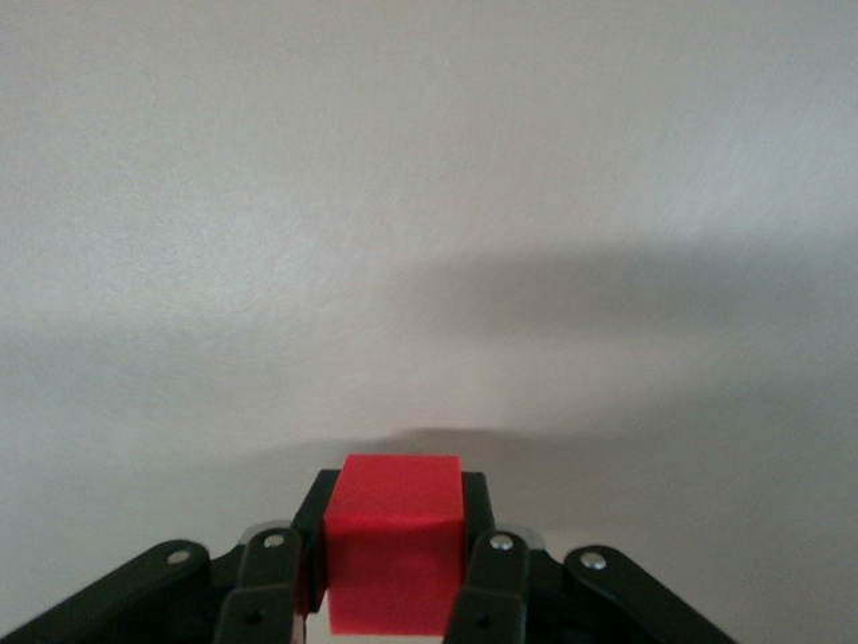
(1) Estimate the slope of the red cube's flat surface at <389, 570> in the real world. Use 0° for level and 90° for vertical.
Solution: 6°.
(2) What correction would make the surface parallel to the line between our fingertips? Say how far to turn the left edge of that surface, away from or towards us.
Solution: 0°.
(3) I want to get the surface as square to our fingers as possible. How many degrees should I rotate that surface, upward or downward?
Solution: Turn it up by 5°.
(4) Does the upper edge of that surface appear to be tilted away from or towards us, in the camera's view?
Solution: Towards.
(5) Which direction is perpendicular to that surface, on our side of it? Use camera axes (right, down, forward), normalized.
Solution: x=-0.01, y=0.17, z=-0.99
